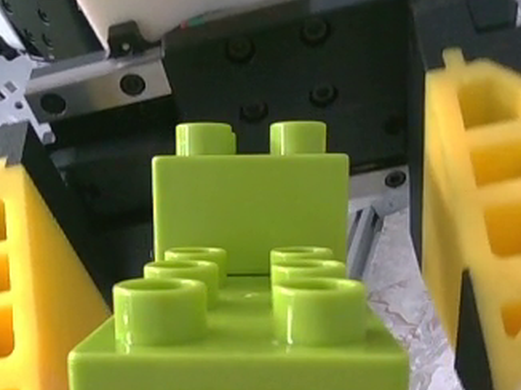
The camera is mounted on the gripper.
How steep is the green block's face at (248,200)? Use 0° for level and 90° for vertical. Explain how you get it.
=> Normal (right, down, forward): (0.02, 0.10, -0.99)
Up: (-0.55, -0.79, -0.27)
Result: 80°
